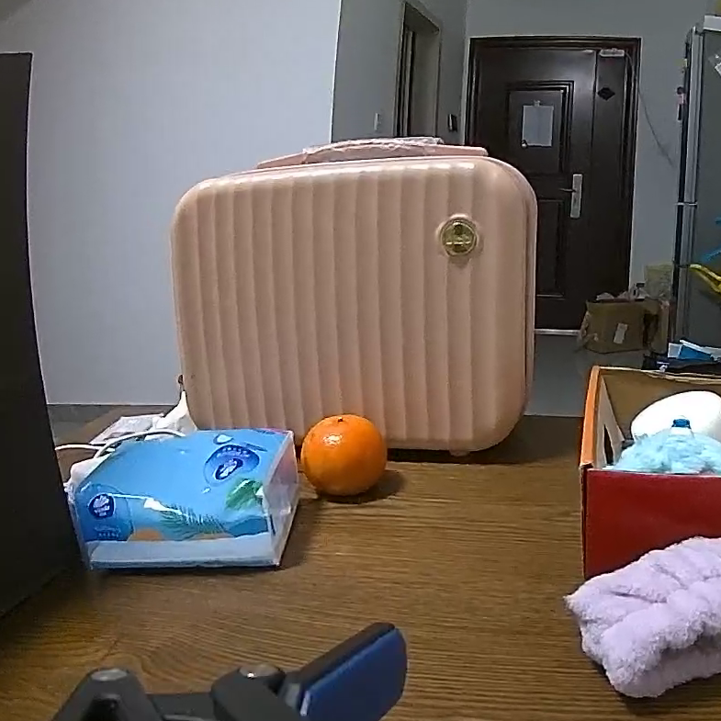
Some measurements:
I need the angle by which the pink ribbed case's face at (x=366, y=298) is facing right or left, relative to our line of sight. Left by 18°
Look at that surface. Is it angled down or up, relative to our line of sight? Down
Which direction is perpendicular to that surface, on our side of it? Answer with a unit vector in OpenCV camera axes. (-0.31, 0.22, -0.92)
